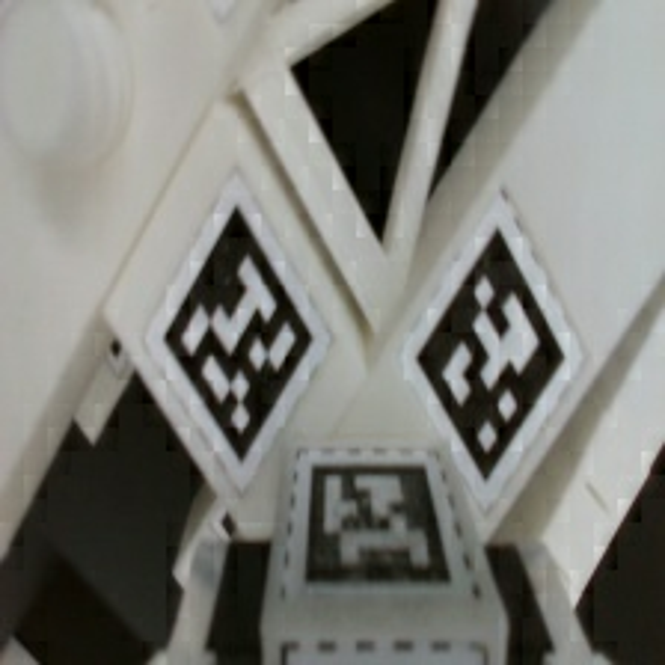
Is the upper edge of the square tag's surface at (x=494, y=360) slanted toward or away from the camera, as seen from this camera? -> Toward
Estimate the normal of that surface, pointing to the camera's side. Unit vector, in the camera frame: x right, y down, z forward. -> (-0.02, 0.26, -0.97)
